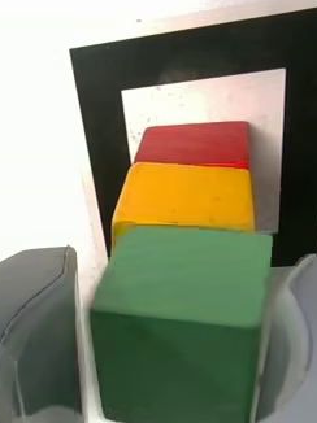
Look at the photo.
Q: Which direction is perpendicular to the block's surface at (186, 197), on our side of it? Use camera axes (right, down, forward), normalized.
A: (0.02, -0.86, -0.50)
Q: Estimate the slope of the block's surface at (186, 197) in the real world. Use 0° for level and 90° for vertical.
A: 89°.
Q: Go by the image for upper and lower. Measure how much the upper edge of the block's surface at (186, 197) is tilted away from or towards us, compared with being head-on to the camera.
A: 61° away.
